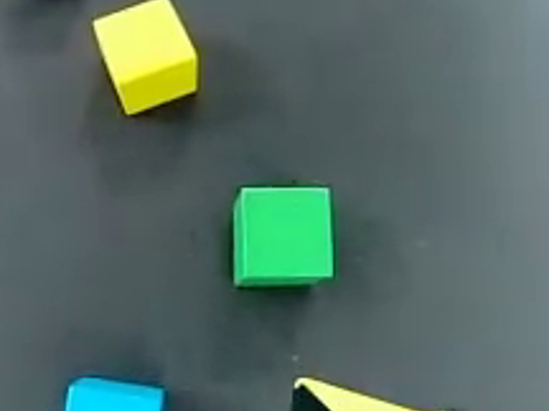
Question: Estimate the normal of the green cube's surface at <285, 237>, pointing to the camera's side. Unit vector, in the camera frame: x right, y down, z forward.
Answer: x=0.15, y=-0.21, z=-0.97

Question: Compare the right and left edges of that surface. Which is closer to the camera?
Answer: left

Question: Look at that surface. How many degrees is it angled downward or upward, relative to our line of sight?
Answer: 9 deg up

